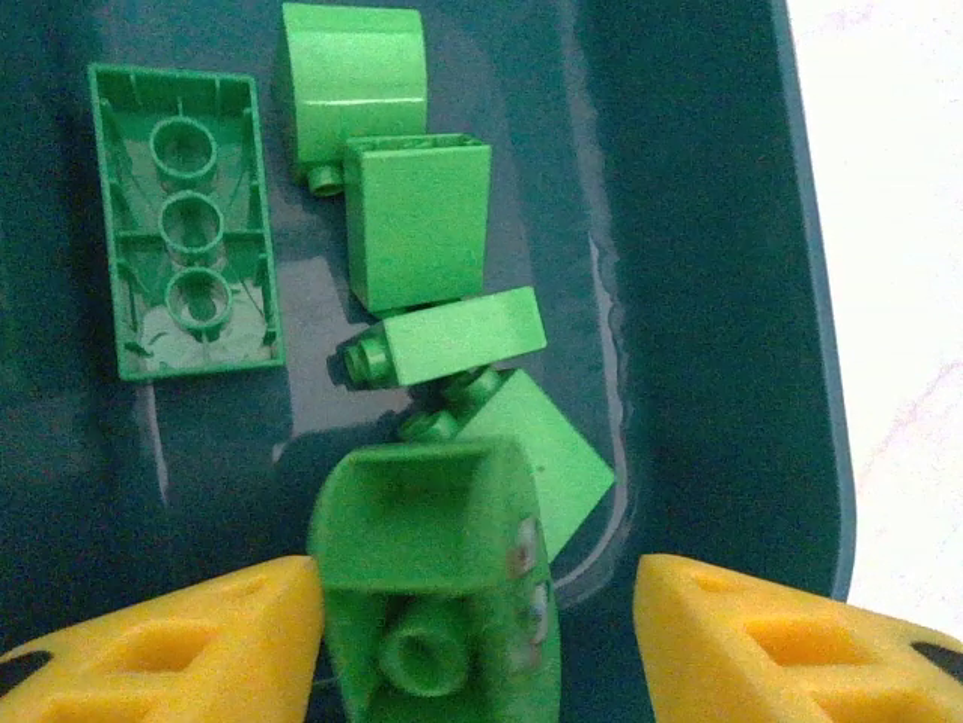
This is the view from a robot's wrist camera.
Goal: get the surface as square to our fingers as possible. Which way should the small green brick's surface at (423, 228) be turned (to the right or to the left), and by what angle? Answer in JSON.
{"turn": "left", "degrees": 24}
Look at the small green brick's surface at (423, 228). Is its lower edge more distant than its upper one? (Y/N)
Y
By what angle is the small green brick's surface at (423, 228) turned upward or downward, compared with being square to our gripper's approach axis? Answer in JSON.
{"direction": "down", "degrees": 6}
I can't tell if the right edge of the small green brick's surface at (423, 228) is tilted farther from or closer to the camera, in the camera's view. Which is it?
farther
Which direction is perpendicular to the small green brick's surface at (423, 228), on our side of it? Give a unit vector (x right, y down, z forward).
(0.42, 0.48, -0.77)
